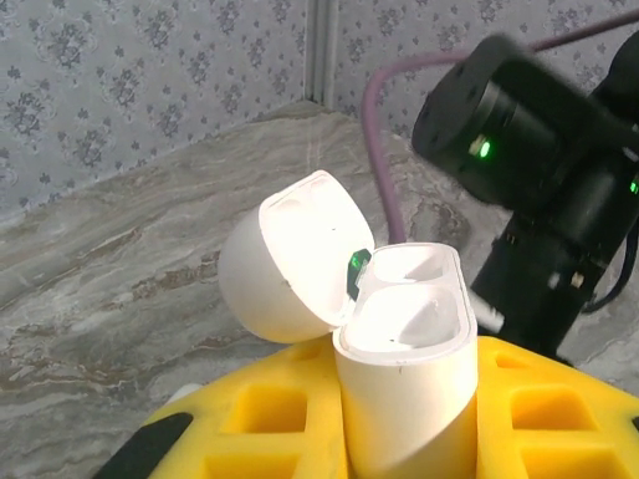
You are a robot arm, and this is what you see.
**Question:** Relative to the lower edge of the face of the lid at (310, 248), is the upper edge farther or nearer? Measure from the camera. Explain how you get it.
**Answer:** Normal (right, down, forward): x=0.79, y=-0.50, z=-0.35
Result: Farther.

